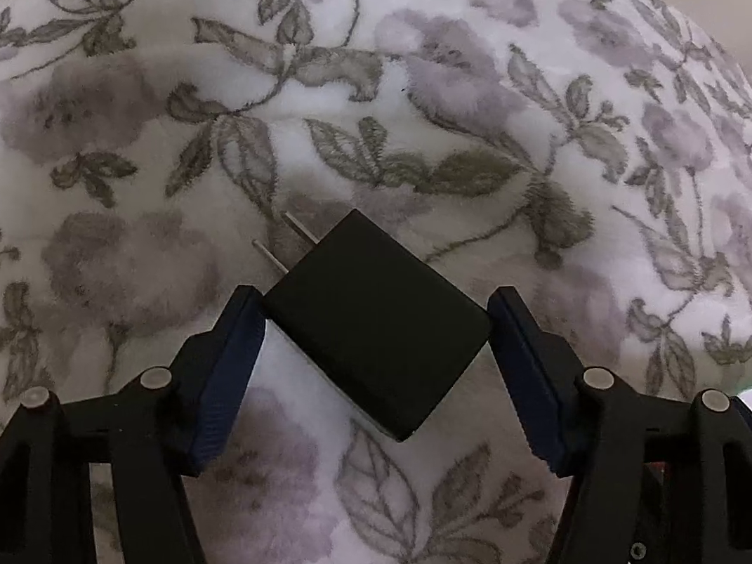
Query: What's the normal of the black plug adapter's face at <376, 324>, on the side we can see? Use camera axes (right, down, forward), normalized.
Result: [0.14, -0.25, -0.96]
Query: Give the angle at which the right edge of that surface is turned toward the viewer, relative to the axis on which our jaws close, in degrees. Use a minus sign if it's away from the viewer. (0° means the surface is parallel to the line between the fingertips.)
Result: -7
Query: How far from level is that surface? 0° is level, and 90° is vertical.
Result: 6 deg
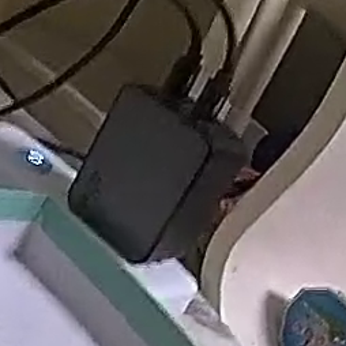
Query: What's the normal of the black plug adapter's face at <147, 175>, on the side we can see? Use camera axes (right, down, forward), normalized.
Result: [-0.43, 0.07, -0.90]
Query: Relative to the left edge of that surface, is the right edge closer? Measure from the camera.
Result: yes
